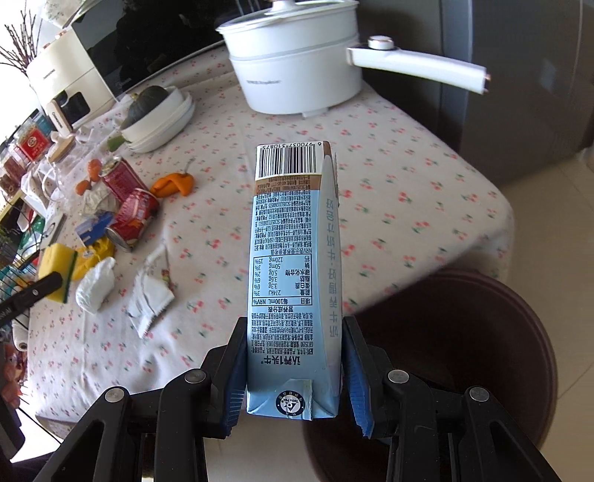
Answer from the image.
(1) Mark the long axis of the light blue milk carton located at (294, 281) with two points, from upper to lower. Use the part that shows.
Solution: (293, 141) and (295, 420)
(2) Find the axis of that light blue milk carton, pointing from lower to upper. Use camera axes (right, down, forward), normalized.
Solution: [-0.01, -0.97, 0.26]
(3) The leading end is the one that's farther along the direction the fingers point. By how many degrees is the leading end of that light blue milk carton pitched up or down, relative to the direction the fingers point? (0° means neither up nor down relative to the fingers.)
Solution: 62° up
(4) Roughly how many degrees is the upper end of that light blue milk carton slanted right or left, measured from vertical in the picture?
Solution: 0°
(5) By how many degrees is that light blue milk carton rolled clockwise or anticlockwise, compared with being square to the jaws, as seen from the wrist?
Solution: 1° anticlockwise
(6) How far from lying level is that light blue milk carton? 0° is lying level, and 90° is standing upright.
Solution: 17°
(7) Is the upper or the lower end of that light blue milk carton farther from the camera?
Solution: Upper
